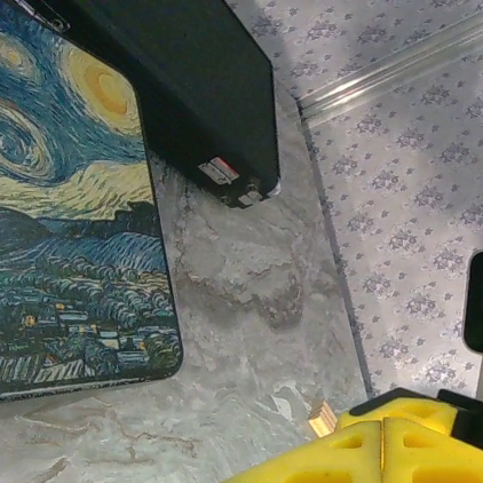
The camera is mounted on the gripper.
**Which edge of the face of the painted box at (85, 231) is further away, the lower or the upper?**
Upper

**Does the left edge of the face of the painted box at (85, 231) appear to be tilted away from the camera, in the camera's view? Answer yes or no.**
No

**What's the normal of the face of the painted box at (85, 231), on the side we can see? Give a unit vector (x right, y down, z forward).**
x=0.80, y=-0.30, z=-0.53

